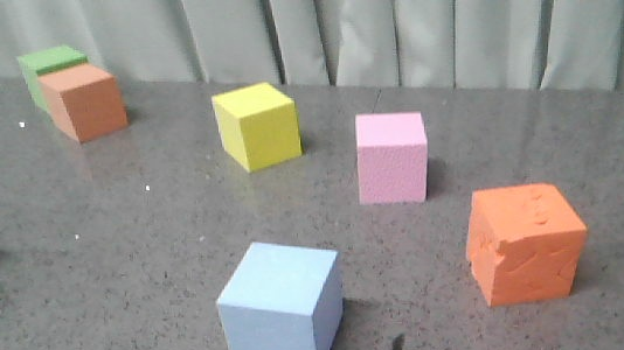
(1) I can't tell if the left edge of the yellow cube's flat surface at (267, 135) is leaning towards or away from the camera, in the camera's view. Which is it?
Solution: Towards the camera
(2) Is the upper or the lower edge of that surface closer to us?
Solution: The upper edge
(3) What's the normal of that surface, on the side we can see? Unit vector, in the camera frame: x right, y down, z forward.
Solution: [0.47, 0.41, -0.78]
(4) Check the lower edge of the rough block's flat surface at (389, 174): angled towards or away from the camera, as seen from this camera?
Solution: Away from the camera
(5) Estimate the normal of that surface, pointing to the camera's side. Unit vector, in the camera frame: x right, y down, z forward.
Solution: [-0.08, 0.52, -0.85]
